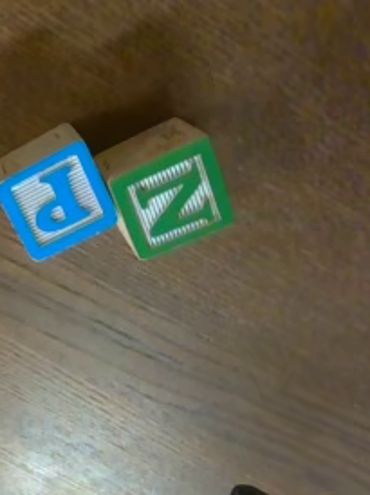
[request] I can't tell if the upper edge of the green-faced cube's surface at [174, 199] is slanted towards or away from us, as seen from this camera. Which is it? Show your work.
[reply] Normal (right, down, forward): [0.29, 0.37, -0.88]
Result: Towards.
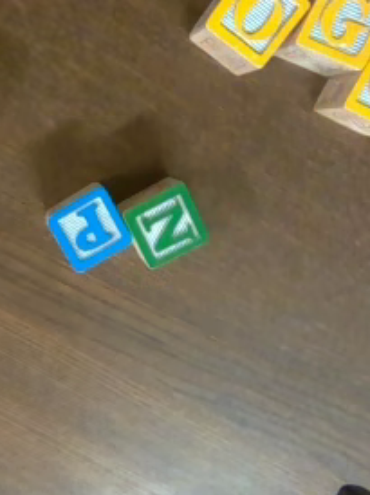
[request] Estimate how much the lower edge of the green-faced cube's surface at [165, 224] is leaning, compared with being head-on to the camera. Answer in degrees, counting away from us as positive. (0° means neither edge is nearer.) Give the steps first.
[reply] Normal (right, down, forward): [0.20, 0.20, -0.96]
Result: 9
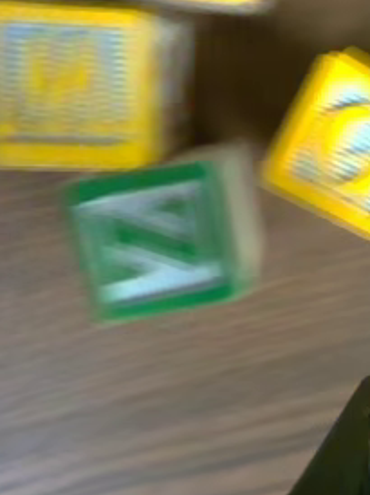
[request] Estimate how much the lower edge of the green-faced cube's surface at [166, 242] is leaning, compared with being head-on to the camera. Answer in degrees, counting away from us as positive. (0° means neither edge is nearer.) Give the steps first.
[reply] Normal (right, down, forward): [-0.16, 0.31, -0.94]
Result: 18
